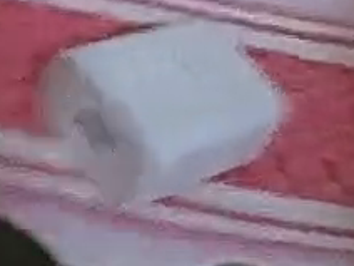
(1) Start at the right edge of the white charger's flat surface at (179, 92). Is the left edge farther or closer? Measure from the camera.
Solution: closer
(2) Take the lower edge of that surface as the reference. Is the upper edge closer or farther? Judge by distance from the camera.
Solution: farther
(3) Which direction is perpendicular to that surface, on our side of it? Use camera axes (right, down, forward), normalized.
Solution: x=0.44, y=-0.63, z=-0.64
